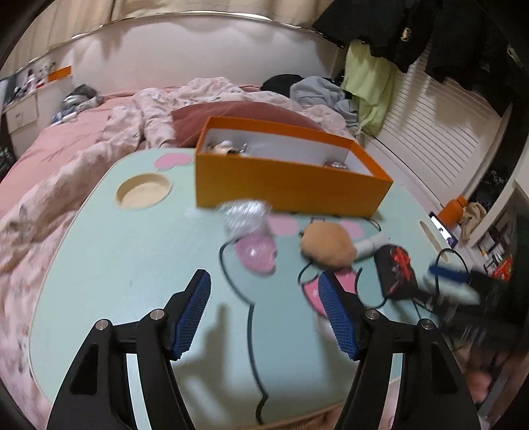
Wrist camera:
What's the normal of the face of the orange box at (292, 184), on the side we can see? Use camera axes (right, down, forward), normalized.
[0.11, 0.70, -0.71]

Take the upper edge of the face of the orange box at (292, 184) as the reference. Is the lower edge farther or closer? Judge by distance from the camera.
farther

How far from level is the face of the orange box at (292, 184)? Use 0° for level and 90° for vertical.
88°

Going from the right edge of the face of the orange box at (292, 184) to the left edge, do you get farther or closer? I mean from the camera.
closer

